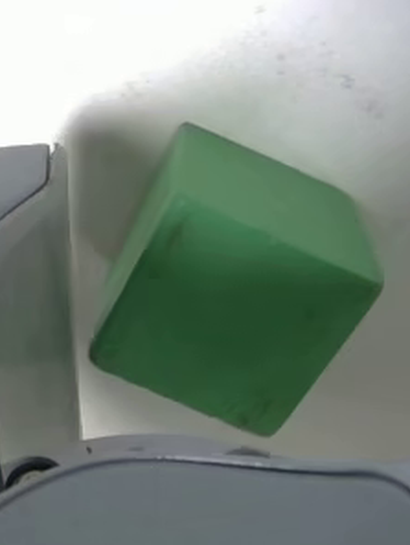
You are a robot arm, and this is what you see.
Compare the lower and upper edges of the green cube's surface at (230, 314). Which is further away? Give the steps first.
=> Normal (right, down, forward): [0.03, 0.43, -0.90]
Result: Lower.
